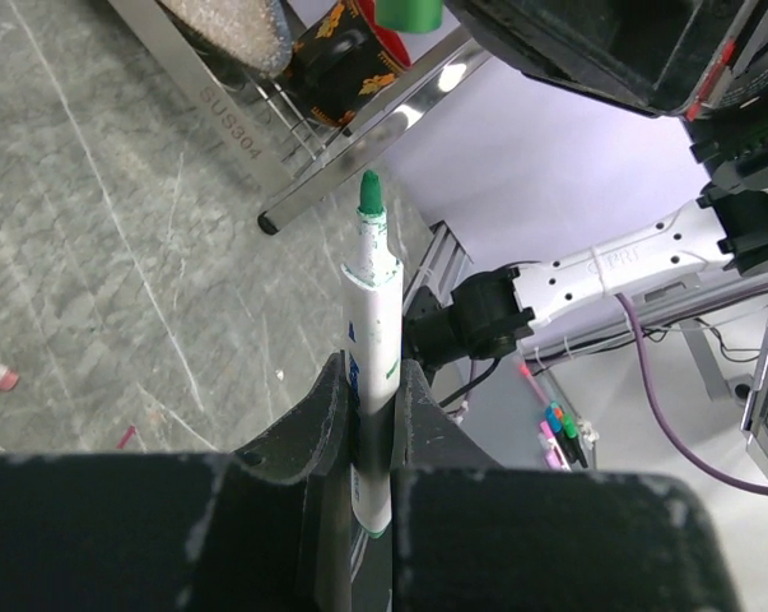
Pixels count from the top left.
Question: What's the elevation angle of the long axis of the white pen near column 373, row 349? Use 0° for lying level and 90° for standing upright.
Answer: 37 degrees

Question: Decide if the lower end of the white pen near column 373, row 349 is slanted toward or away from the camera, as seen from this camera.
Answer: away from the camera

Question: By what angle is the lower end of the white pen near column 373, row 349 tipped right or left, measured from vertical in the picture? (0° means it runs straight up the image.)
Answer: 0 degrees

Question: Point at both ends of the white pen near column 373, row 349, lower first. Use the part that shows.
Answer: column 373, row 536 and column 374, row 171

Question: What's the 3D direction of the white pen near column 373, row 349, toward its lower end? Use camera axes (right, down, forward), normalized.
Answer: x=-0.01, y=0.86, z=0.50

